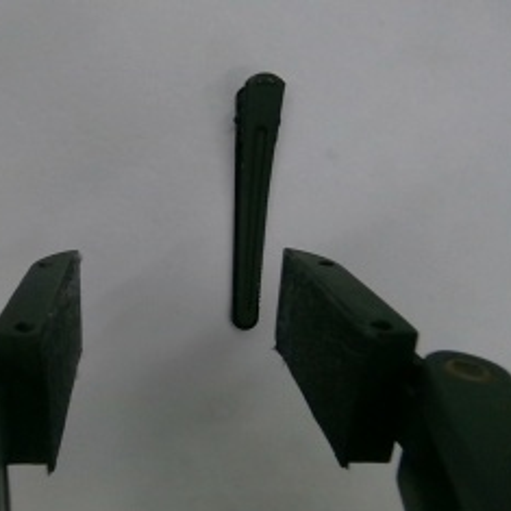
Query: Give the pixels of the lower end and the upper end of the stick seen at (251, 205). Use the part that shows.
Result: (242, 329) and (260, 72)
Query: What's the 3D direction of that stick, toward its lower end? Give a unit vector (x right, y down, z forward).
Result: (-0.07, 1.00, 0.01)
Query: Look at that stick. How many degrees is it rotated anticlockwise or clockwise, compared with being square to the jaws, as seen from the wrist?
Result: clockwise by 4 deg
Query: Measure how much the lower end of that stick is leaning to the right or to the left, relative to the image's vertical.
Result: to the left by 4 deg
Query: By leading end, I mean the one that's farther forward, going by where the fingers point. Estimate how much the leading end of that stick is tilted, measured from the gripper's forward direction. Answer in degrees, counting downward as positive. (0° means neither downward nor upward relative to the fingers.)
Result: -74
